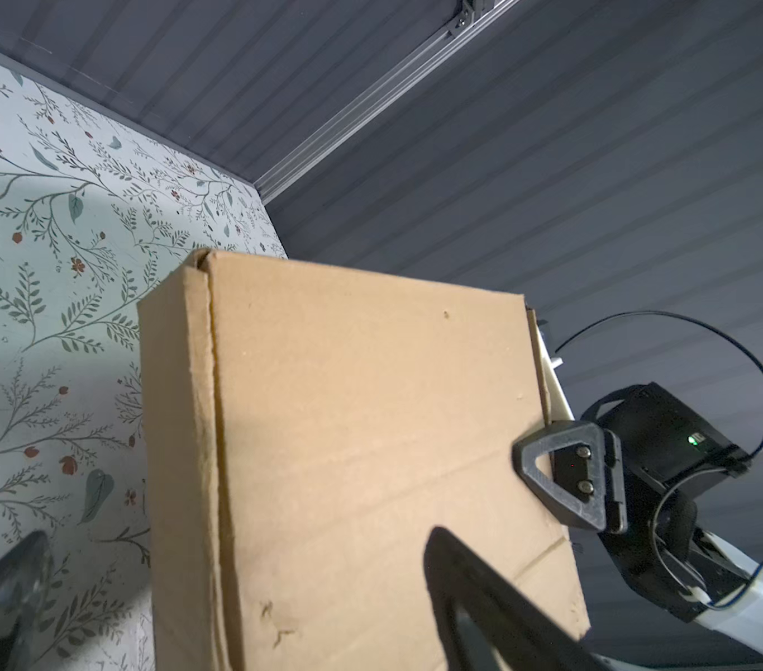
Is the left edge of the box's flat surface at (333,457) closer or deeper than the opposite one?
closer
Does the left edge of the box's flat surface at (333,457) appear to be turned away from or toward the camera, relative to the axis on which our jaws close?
toward
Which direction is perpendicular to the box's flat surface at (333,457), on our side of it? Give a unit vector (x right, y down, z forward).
x=0.82, y=-0.17, z=-0.55
